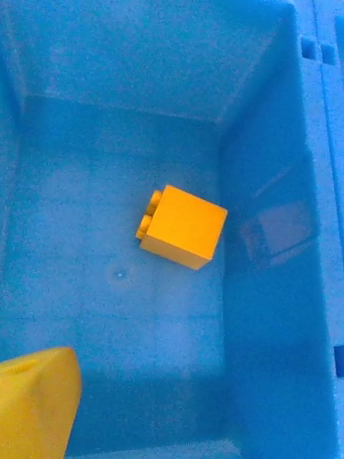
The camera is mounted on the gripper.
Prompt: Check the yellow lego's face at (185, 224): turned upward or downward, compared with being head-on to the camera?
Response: upward

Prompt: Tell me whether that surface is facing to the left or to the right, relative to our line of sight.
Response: to the right

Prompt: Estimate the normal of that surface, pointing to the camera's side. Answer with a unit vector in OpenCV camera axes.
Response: (0.21, -0.20, -0.96)

